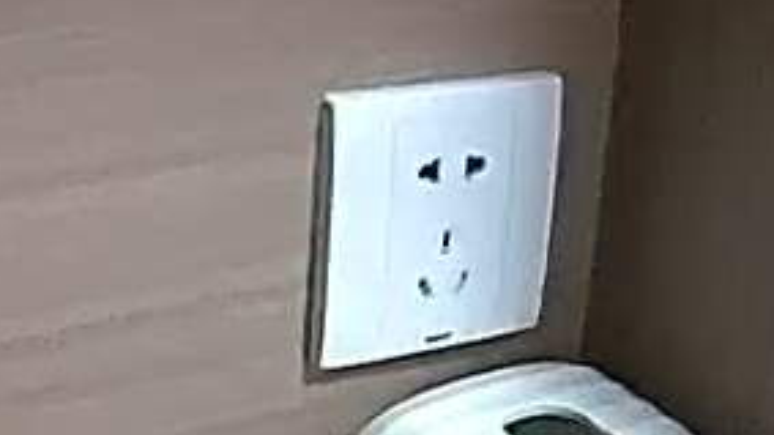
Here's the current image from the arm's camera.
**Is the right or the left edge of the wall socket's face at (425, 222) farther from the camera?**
the right edge

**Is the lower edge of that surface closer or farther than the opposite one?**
farther

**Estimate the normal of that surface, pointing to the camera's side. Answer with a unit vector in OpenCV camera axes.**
[0.55, 0.32, -0.77]

